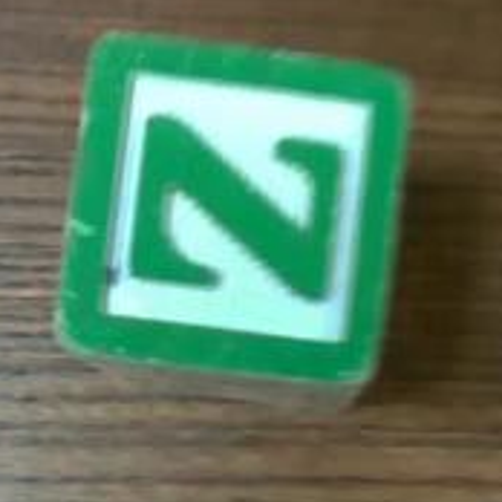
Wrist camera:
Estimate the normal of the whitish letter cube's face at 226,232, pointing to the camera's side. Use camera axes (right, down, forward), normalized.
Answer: x=-0.07, y=-0.26, z=-0.96
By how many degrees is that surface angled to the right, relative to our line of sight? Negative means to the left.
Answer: -6
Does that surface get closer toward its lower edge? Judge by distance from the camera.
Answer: Yes.
